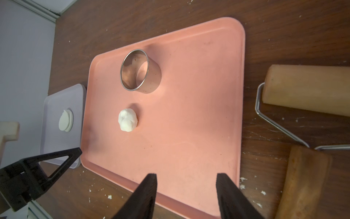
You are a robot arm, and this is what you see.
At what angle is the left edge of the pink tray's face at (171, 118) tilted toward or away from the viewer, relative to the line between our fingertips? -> away from the viewer by 27°
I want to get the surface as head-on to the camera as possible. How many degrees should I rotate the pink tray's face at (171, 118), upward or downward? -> turn it downward by 5°
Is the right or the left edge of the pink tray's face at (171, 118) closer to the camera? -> the right edge
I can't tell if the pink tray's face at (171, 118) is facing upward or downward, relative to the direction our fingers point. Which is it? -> upward
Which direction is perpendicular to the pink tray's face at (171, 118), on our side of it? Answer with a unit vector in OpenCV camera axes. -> x=-0.50, y=-0.12, z=-0.86
